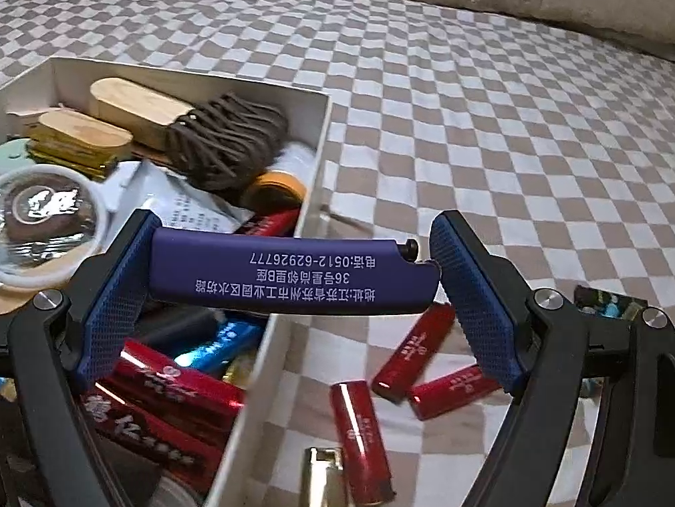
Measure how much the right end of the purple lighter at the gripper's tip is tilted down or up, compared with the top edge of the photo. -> down by 3°
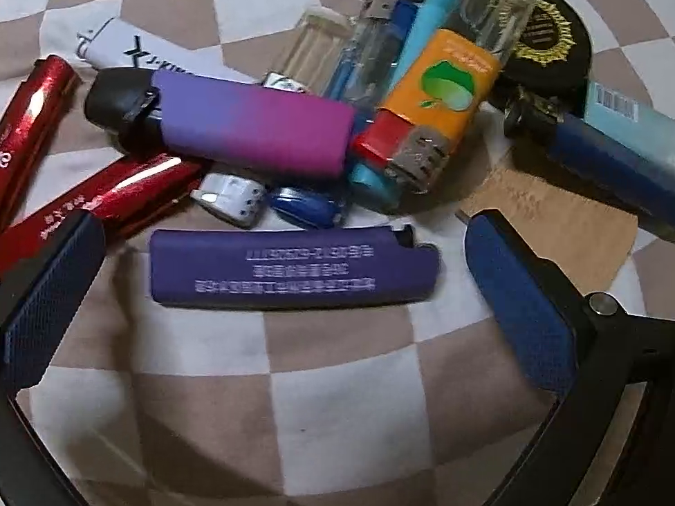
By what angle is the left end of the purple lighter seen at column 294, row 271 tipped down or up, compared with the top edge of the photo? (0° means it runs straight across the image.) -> down by 2°
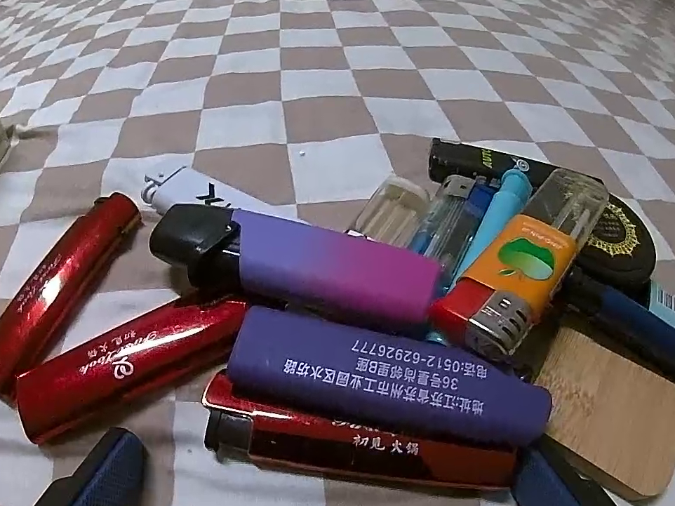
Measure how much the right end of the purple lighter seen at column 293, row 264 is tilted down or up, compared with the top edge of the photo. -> down by 14°
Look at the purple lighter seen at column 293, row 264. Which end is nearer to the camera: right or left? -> right
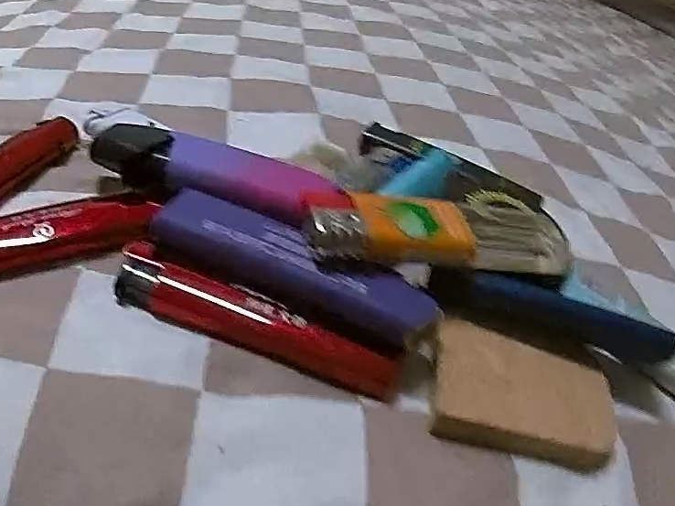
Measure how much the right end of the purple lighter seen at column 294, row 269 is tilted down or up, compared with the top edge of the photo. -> down by 25°
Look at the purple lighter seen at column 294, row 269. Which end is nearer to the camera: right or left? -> right
